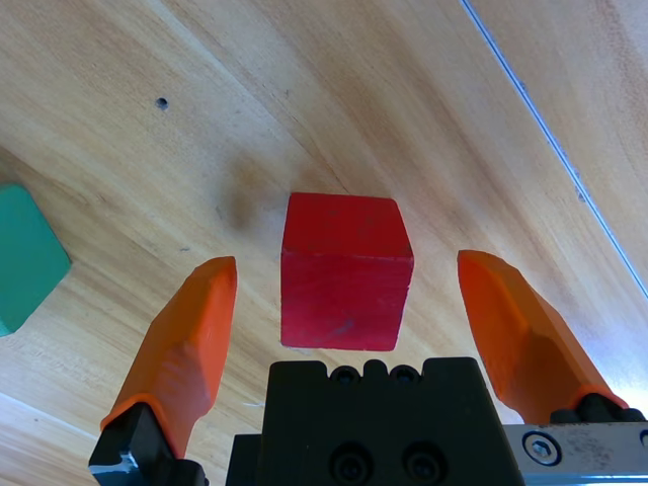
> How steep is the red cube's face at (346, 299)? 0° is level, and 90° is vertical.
1 degree.
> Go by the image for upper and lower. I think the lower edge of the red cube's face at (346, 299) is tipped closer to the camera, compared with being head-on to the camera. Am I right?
Nope.
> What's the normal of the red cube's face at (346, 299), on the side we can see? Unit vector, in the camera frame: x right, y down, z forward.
[0.00, 0.53, -0.85]
